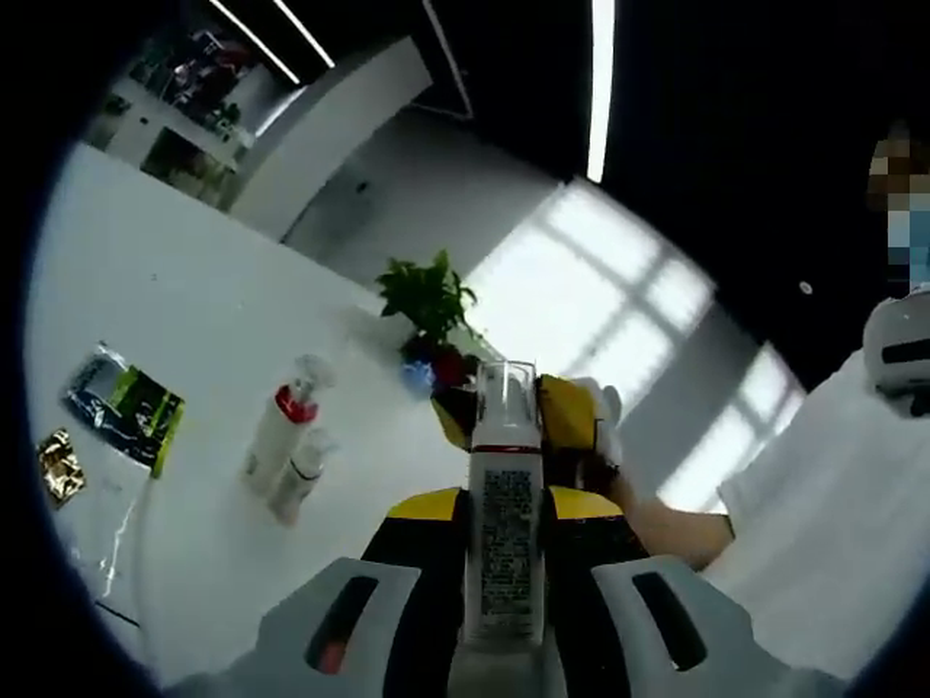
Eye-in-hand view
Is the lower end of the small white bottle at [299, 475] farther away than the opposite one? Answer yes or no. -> Yes.
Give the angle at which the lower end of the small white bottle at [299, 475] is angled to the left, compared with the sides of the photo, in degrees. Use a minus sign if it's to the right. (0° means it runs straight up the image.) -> 29
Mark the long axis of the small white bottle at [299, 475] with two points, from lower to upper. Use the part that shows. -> [276, 519] and [324, 431]
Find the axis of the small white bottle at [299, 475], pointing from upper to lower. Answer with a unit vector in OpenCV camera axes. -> (-0.63, 0.78, 0.08)
